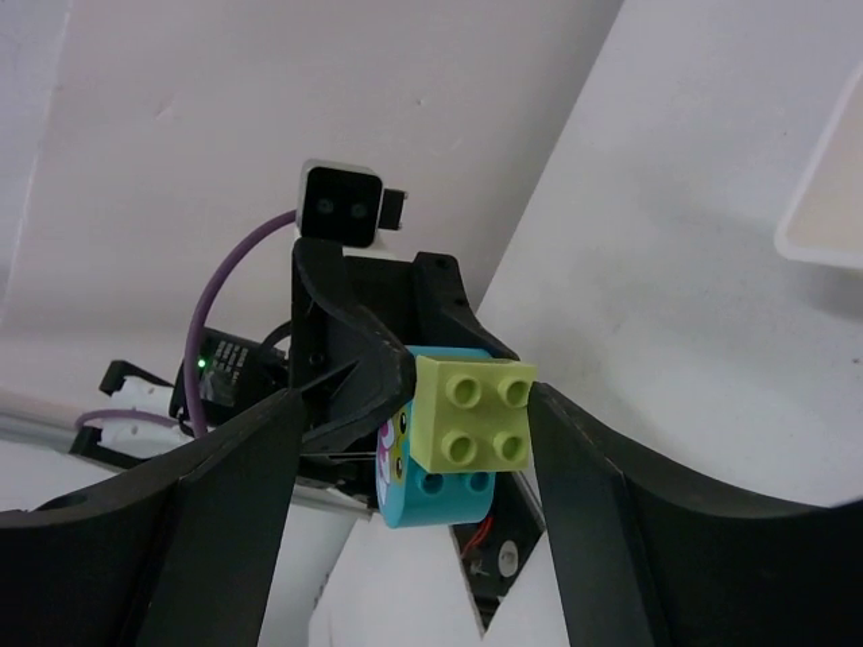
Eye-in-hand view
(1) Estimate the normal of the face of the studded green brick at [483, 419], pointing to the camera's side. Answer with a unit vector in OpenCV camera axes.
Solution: (0.20, 0.14, -0.97)
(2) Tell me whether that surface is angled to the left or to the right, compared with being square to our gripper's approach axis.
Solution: Right
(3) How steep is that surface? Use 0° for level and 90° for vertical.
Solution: 86 degrees
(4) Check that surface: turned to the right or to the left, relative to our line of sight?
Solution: Right
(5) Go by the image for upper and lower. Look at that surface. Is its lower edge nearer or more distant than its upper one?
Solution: More distant
